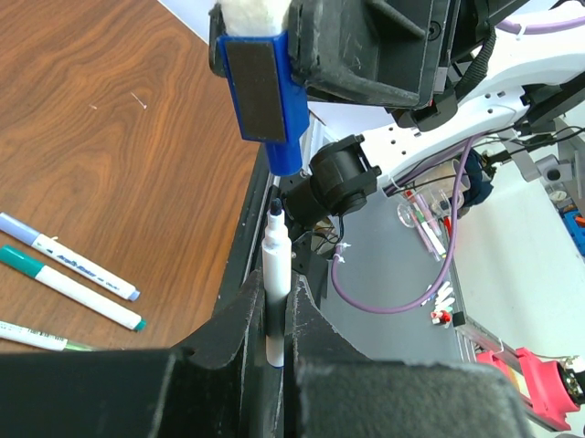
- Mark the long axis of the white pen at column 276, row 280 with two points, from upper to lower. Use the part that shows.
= column 278, row 199 and column 273, row 367
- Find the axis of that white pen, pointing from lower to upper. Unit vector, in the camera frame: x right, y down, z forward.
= x=0.05, y=-0.87, z=-0.48
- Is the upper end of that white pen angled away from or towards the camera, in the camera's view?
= towards
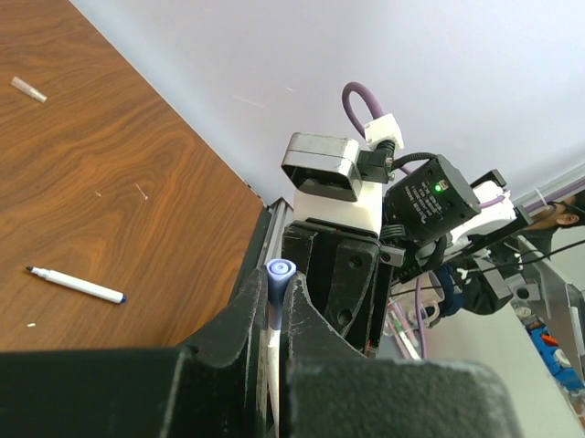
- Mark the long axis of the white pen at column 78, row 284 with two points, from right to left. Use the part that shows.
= column 125, row 300 and column 26, row 267
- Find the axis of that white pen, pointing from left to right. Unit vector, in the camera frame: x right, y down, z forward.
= x=0.66, y=0.45, z=0.61
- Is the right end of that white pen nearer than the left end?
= no
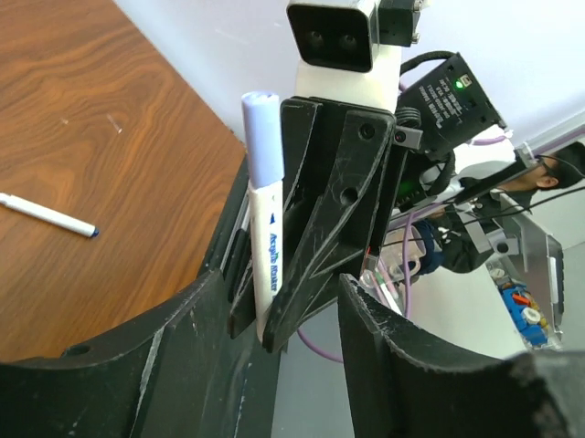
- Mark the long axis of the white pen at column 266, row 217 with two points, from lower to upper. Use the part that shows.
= column 266, row 340 and column 267, row 92
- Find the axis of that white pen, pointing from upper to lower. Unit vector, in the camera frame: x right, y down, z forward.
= x=-0.05, y=0.79, z=0.62
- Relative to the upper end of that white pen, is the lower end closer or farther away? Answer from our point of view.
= farther away
